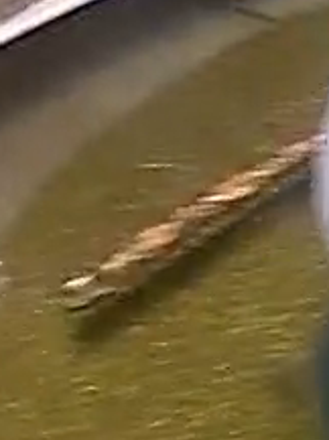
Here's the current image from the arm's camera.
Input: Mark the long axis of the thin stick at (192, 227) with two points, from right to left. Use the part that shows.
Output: (321, 145) and (66, 315)
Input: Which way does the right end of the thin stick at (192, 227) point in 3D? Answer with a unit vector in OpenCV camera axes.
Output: (0.83, -0.50, 0.26)
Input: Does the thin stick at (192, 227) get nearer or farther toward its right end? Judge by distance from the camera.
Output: Farther.
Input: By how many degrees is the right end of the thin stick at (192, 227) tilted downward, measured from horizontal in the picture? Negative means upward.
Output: -34
